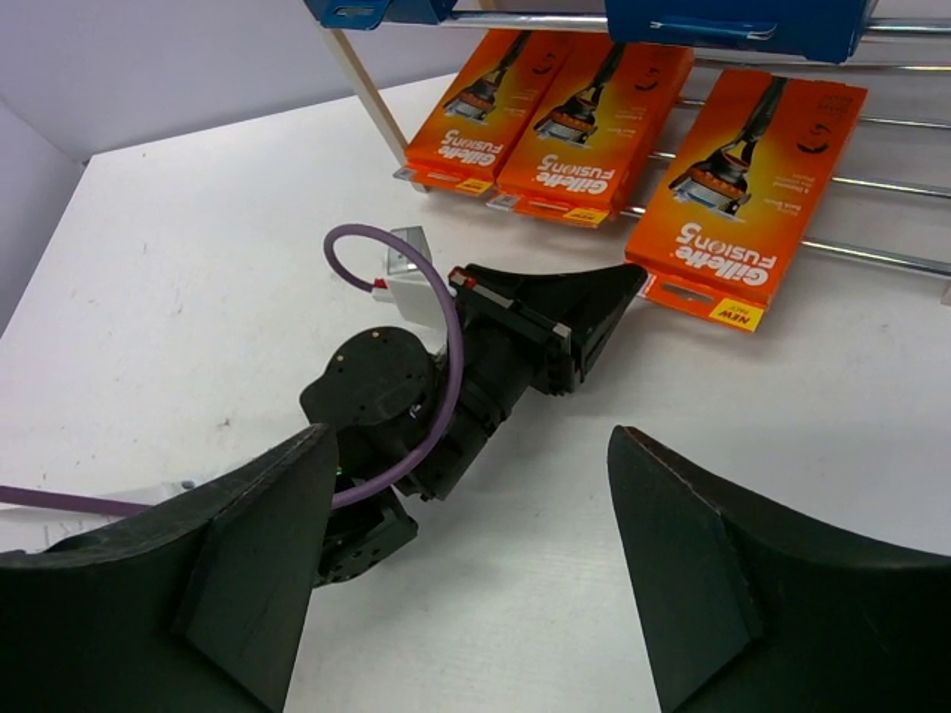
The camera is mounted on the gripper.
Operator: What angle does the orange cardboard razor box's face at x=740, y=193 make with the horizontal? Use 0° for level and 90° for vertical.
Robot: 1 deg
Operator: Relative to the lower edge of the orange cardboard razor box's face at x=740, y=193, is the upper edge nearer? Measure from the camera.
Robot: no
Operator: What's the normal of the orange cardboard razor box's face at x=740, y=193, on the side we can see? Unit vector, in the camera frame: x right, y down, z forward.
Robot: x=-0.32, y=-0.44, z=-0.84
